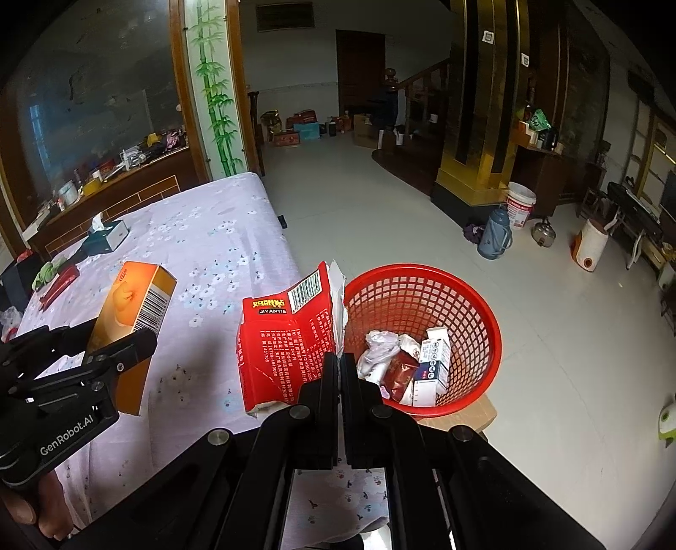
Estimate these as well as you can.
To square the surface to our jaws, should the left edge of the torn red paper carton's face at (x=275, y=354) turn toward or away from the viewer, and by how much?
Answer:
Turn it 1° away from the viewer.
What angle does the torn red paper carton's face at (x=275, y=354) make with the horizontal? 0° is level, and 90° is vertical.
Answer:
8°.
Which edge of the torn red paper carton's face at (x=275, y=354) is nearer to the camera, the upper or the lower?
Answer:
Lower.
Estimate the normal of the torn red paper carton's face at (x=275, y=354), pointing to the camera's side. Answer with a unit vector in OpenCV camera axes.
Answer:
[0.03, -0.68, -0.73]
